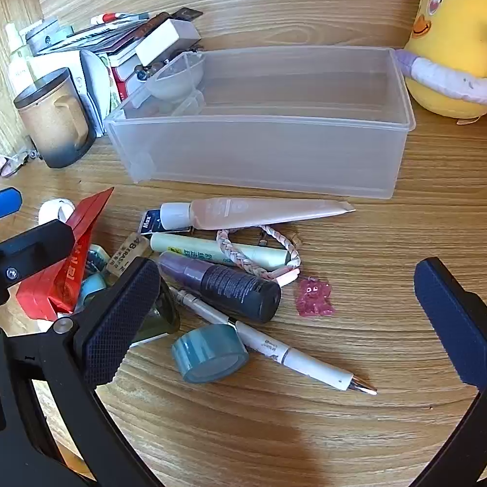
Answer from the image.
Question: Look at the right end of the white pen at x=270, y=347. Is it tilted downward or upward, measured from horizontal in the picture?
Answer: downward

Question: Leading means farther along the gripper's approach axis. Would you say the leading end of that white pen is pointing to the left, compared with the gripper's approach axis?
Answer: yes

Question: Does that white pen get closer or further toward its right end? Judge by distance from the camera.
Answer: closer

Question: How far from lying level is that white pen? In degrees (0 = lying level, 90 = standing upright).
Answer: 0°

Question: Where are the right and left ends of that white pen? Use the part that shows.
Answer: x=377, y=393 and x=170, y=286

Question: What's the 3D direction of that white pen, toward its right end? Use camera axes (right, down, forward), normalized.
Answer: x=0.80, y=0.36, z=-0.48

